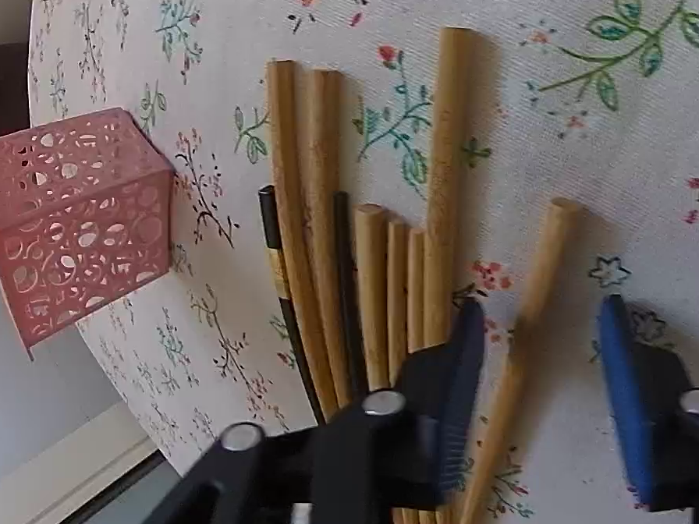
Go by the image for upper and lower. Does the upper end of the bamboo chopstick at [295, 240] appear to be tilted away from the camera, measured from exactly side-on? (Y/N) N
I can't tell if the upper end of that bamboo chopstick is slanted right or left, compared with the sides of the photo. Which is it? Left.
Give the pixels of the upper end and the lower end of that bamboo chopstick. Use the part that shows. [281, 59] and [332, 417]
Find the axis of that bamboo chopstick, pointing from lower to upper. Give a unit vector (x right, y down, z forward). [-0.10, -0.91, -0.40]
